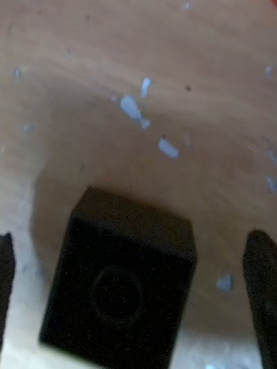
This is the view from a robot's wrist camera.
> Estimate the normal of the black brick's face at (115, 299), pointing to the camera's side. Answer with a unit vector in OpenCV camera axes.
[-0.02, 0.27, -0.96]
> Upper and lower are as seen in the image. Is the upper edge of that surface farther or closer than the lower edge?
closer
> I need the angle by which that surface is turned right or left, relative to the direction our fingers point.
left by 4 degrees
